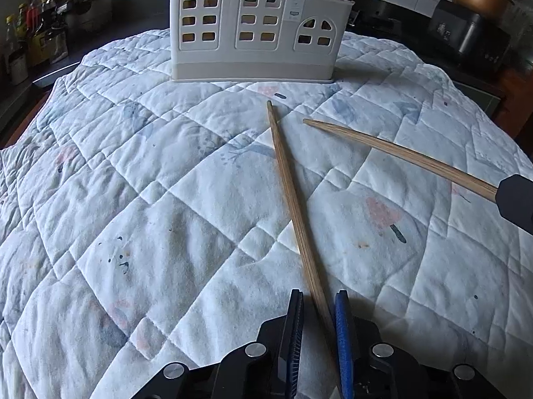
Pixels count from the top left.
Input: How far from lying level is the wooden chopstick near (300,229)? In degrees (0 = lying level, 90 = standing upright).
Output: 0 degrees.
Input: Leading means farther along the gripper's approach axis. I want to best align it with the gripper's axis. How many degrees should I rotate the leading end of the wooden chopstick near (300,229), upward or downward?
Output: Turn it 42 degrees down.
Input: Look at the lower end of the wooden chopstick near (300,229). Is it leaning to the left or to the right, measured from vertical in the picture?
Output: Right.
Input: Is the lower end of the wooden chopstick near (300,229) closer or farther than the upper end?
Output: Closer.
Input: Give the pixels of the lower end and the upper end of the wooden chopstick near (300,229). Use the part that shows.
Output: (335,357) and (268,101)
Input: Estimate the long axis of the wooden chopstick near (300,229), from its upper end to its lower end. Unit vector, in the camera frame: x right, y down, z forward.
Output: (0.13, 0.75, -0.65)
